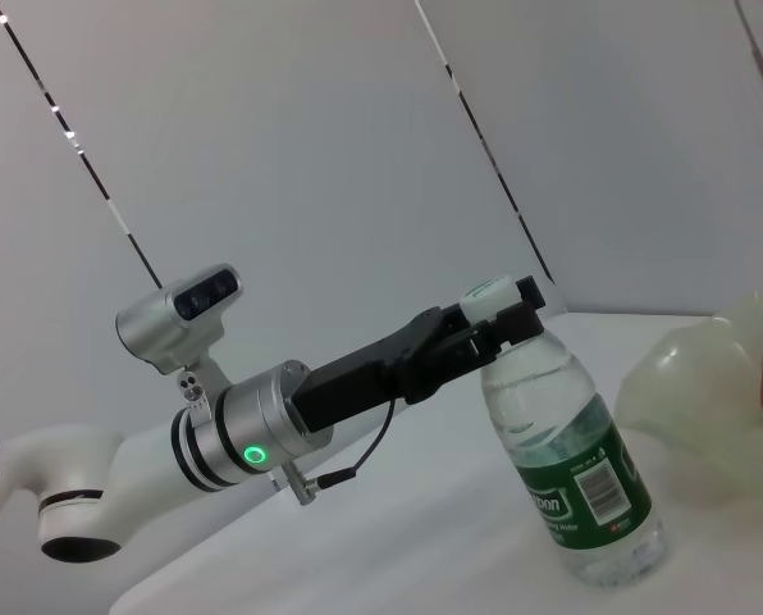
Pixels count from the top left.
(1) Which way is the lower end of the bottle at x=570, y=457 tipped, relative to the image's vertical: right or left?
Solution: Right.
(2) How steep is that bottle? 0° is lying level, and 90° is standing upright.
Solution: 83 deg.
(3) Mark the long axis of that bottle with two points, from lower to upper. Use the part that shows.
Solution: x=627, y=583 and x=519, y=342
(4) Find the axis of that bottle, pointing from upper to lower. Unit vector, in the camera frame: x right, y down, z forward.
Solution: (0.41, 0.91, 0.06)
